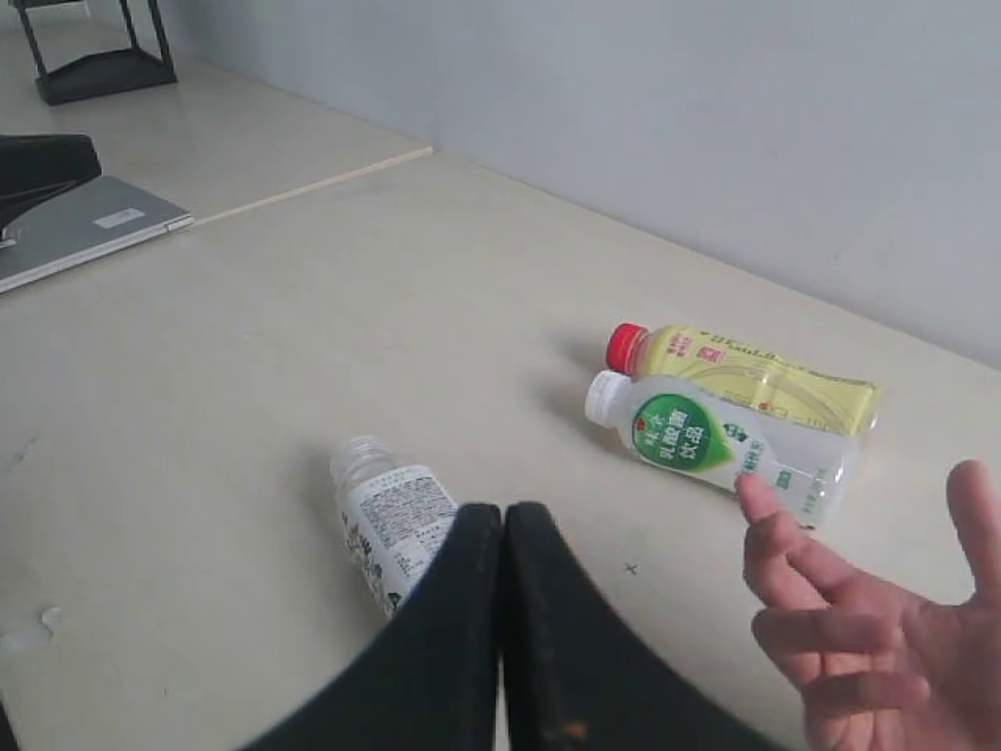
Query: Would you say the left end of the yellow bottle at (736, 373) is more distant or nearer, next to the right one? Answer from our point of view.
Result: more distant
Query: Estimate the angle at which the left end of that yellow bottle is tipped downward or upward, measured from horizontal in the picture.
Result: up by 18 deg
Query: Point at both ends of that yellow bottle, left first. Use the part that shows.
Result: (612, 332) and (875, 418)
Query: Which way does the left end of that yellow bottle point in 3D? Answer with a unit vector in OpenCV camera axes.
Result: (-0.78, -0.31, 0.55)
